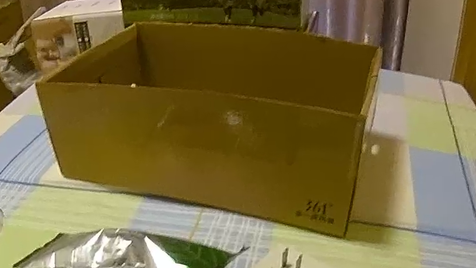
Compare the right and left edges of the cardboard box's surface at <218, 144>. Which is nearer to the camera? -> The right edge.
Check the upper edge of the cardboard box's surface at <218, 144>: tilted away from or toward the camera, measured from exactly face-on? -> Toward the camera.
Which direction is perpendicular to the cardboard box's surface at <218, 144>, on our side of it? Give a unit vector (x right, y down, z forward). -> (-0.33, 0.49, -0.81)
